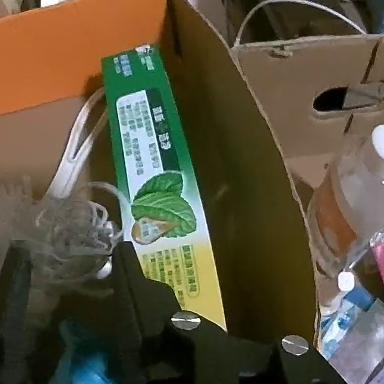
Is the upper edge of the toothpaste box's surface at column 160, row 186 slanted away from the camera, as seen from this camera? Yes.
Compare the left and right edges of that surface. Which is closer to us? The right edge.
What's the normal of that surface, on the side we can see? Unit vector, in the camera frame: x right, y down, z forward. x=-0.11, y=-0.47, z=-0.88
